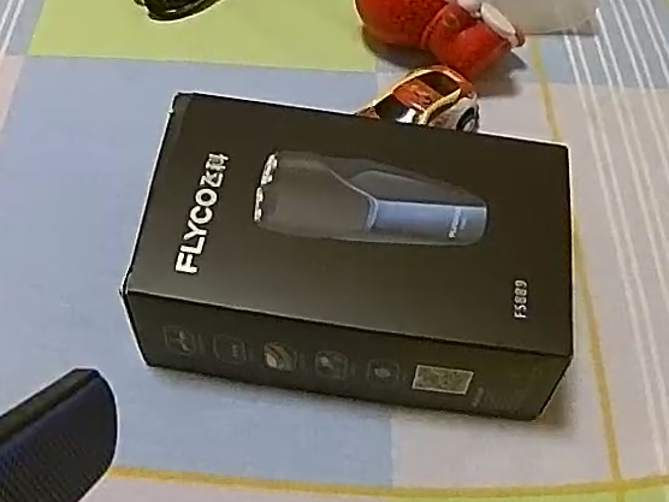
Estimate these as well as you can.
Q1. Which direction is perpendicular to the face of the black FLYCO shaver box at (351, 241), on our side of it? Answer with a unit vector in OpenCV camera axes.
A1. (0.05, -0.55, -0.84)

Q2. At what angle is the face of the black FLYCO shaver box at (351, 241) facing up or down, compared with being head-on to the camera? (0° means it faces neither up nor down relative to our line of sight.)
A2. 34 deg up

